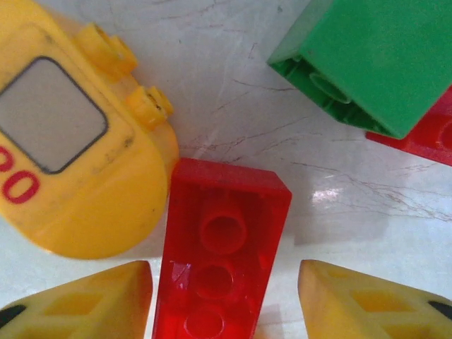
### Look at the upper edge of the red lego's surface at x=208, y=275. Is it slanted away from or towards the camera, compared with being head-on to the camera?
Towards

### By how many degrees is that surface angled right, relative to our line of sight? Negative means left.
1

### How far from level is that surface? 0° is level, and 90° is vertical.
0°

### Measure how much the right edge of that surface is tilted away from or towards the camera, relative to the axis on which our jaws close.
Away by 3°

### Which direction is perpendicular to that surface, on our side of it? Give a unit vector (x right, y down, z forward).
x=0.07, y=0.28, z=-0.96

